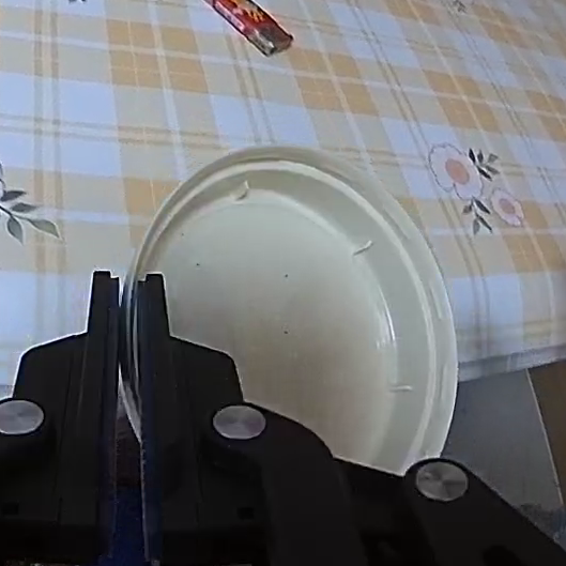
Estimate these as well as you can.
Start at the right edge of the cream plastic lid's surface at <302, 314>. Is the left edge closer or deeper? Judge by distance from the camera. Closer
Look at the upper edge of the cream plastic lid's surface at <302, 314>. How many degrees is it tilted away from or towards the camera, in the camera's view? Away from the camera by 14 deg
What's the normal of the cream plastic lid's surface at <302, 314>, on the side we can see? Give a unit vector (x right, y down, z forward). (0.44, -0.25, -0.86)
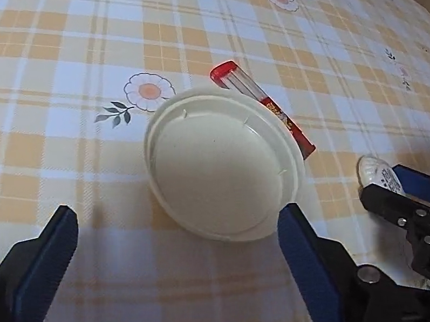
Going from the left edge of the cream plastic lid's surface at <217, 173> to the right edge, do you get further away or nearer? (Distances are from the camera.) Further away
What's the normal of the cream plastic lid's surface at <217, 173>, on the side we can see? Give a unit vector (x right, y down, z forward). (0.35, -0.47, -0.81)
